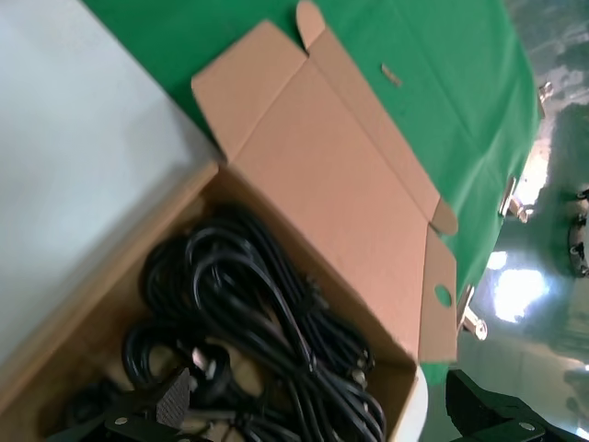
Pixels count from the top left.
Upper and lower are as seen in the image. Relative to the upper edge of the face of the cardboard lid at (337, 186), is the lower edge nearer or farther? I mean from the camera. Nearer.
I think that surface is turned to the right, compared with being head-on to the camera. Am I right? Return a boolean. True
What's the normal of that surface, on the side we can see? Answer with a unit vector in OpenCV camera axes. x=0.69, y=-0.31, z=-0.66
